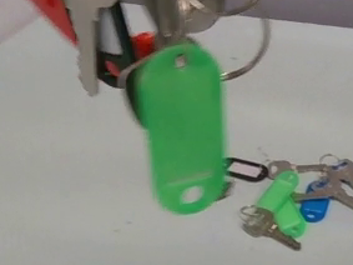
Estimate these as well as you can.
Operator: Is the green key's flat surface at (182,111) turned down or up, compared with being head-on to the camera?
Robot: down
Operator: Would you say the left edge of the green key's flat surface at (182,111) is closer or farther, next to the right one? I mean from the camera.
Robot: closer
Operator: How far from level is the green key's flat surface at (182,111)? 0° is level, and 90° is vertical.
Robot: 74°
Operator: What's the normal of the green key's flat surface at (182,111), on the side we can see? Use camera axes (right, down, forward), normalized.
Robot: (0.24, 0.27, -0.94)
